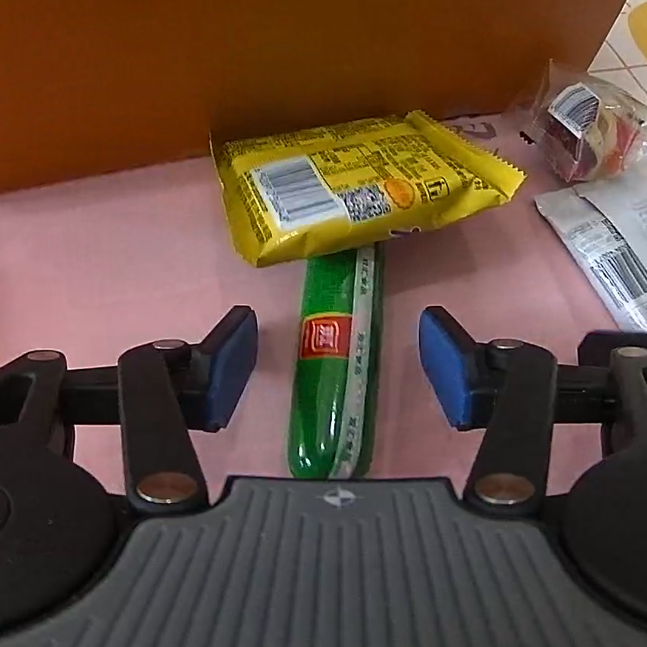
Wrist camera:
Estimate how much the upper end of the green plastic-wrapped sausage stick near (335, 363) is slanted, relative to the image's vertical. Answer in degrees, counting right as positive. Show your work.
Ends: upper (346, 244); lower (323, 481)
Result: 5
